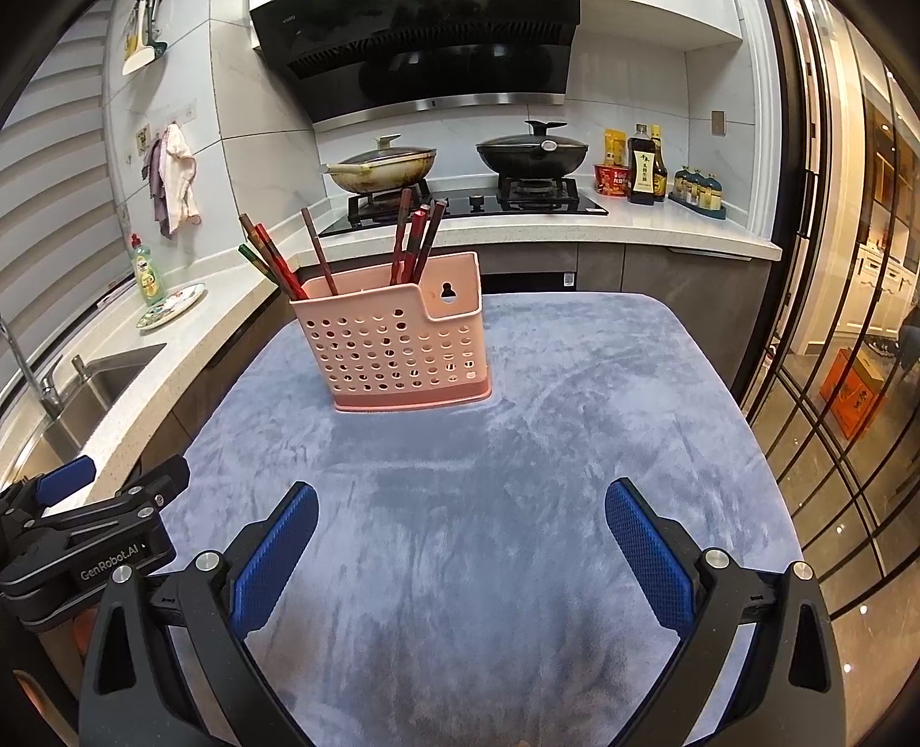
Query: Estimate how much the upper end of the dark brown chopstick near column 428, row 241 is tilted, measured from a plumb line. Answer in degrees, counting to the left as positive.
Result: -26
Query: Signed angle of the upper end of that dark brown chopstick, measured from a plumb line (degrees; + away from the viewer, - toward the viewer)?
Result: -14
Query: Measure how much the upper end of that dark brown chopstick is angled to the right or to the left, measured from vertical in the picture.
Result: 19 deg to the right
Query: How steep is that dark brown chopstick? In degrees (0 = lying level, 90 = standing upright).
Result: 62 deg
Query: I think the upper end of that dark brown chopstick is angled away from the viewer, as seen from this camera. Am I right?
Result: no
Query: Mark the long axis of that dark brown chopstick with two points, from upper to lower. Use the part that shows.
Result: column 443, row 200 and column 414, row 283
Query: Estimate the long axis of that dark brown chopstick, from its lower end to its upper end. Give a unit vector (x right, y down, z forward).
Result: [0.33, -0.63, -0.70]
